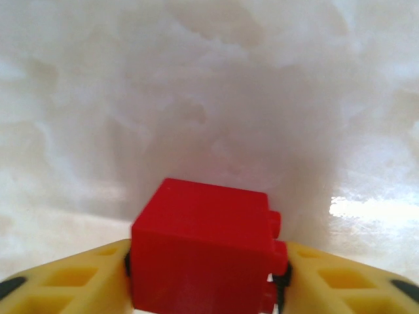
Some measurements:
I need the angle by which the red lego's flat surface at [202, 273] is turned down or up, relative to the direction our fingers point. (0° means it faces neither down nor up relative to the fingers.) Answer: 8° up
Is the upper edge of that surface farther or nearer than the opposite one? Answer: nearer
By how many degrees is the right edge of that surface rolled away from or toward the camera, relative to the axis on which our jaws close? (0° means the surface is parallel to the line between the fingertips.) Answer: 7° toward
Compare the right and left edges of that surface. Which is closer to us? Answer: right
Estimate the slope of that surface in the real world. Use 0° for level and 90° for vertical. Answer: 3°
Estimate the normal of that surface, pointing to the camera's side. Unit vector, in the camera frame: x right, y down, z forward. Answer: [-0.12, 0.30, -0.95]
